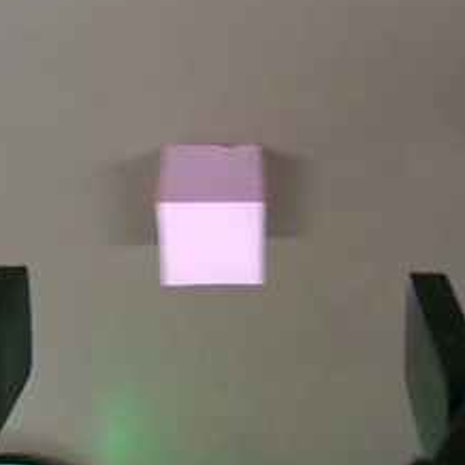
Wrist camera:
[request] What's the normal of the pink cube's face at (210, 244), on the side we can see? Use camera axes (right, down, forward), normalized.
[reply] [0.01, 0.62, -0.78]
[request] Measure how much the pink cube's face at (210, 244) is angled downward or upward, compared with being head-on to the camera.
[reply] down by 39°
